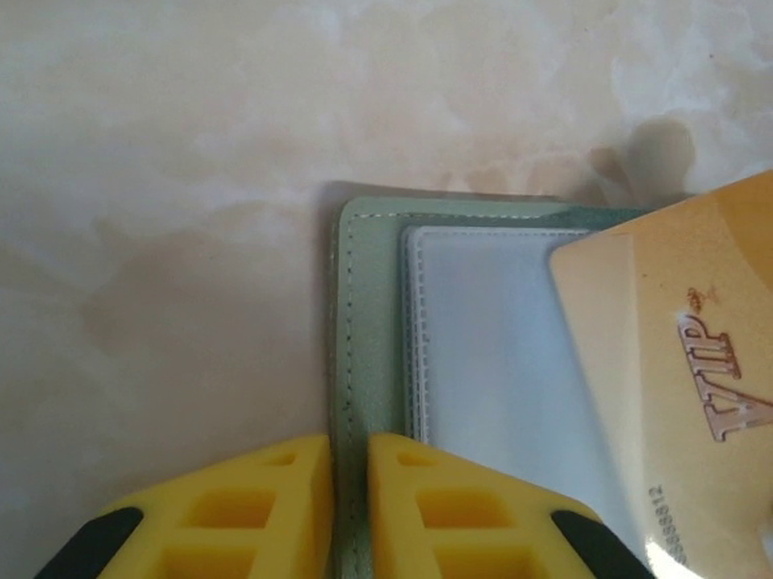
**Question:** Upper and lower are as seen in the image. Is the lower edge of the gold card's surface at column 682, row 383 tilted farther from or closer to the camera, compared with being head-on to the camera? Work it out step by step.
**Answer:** Normal (right, down, forward): (-0.05, 0.16, -0.99)
Result: farther from the camera

